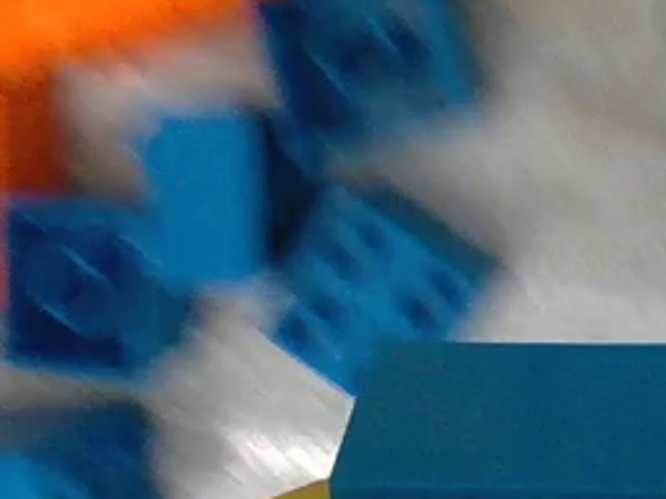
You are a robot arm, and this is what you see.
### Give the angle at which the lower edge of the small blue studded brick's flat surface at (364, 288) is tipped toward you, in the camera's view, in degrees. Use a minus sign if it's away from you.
-11

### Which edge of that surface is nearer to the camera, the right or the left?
Right.

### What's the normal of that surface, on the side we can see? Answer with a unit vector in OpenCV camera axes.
[-0.30, 0.14, -0.94]

